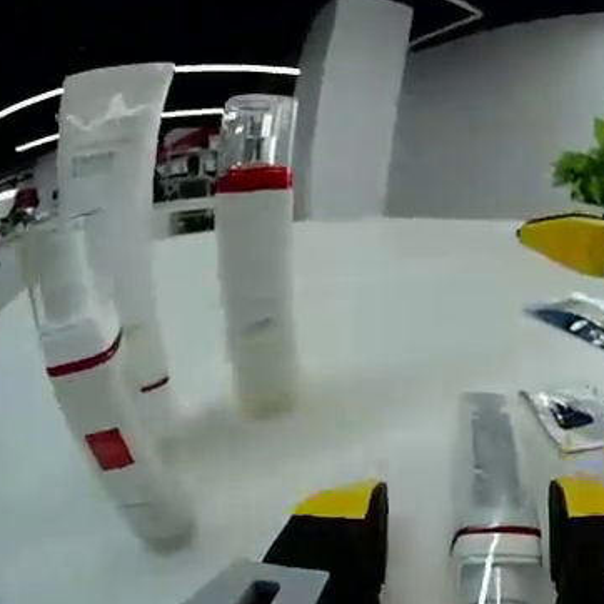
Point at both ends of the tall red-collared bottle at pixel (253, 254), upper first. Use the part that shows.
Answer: (261, 95) and (273, 414)
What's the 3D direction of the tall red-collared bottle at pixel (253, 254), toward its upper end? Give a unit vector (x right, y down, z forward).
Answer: [-0.06, -0.96, -0.27]
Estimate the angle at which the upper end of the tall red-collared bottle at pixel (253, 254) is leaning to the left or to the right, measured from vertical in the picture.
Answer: 2 degrees left
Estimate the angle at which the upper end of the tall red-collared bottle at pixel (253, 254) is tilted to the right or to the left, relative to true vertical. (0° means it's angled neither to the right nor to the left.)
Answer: 0 degrees
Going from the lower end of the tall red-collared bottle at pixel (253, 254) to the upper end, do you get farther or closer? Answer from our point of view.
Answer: closer
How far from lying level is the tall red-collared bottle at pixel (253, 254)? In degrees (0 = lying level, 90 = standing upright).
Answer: 86 degrees
